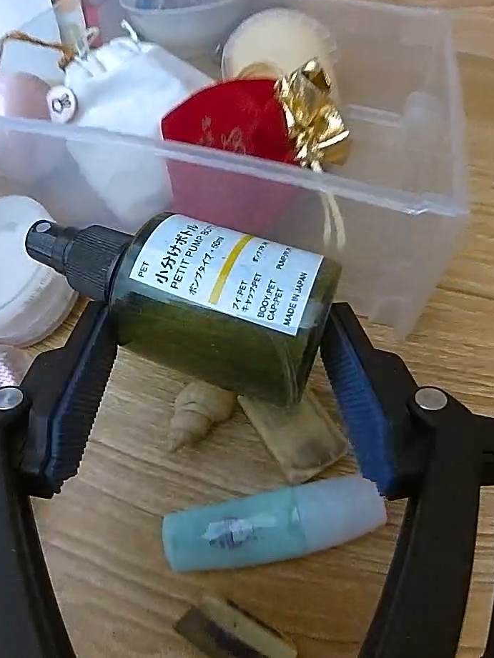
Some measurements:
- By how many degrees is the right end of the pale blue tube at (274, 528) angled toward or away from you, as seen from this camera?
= Away from me by 3 deg
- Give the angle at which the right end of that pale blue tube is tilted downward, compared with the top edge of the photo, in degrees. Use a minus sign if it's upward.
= -13
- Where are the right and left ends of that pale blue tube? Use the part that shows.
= (382, 496) and (163, 547)
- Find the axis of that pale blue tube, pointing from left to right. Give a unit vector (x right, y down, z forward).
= (0.97, -0.21, 0.08)
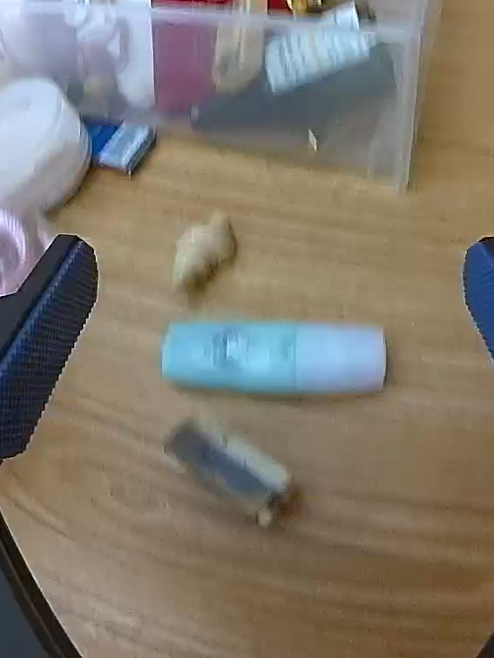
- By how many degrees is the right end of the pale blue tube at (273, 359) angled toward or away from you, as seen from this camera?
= Toward me by 9 deg
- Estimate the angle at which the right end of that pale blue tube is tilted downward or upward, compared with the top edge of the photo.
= Downward by 2 deg
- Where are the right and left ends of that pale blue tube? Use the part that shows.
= (385, 359) and (162, 352)
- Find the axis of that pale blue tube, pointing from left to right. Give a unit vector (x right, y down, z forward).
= (0.98, 0.03, -0.20)
